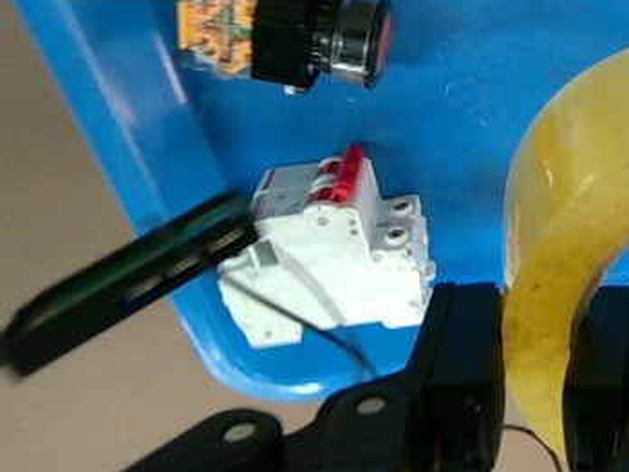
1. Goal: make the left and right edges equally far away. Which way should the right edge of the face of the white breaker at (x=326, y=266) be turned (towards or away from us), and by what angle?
Turn it 12° away from us
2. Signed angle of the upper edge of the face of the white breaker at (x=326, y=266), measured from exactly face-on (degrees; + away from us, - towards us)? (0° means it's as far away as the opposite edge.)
-43
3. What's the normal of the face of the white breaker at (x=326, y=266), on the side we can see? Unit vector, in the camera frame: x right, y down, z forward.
[-0.17, 0.64, -0.75]
